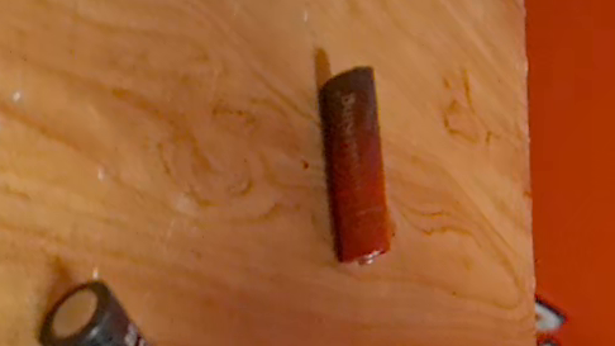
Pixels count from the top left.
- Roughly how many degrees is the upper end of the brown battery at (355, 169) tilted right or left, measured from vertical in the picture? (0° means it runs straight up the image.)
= Left by 7 deg
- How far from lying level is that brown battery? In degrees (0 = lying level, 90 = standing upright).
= 1 deg
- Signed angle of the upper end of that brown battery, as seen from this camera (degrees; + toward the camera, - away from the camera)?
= -9
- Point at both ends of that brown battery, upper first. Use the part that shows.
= (343, 71) and (366, 262)
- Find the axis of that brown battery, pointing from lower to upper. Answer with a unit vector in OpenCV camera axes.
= (-0.22, -0.96, 0.16)
